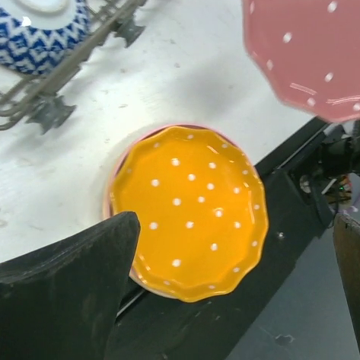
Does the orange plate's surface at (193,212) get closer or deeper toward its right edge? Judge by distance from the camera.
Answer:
deeper
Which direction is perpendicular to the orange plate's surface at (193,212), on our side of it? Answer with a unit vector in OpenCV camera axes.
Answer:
(0.42, -0.20, -0.88)
